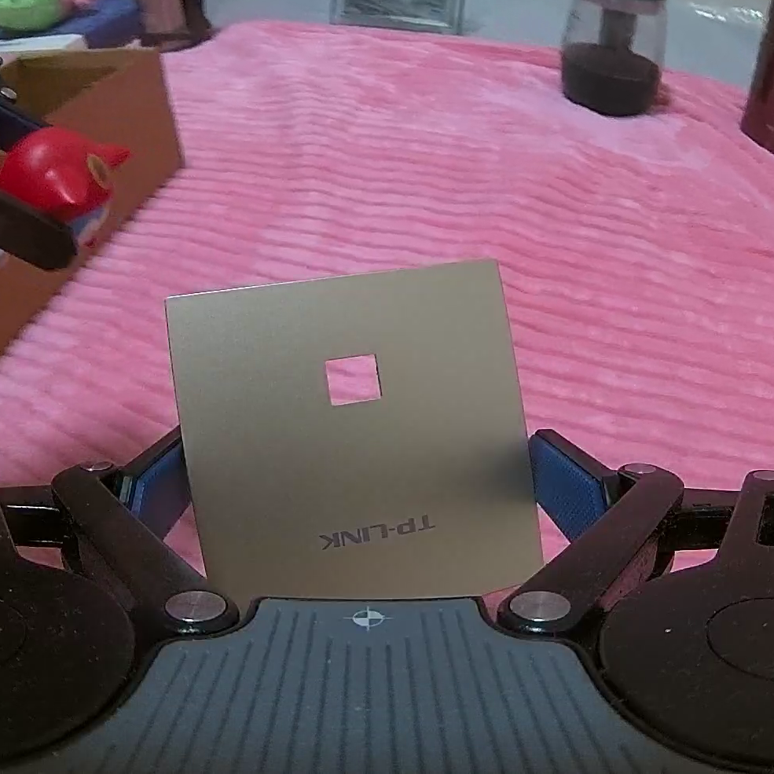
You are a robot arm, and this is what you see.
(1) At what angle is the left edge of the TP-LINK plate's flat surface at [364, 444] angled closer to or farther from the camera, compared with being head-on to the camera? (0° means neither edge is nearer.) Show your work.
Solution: Normal (right, down, forward): x=0.23, y=-0.05, z=-0.97
Result: Closer by 11 degrees.
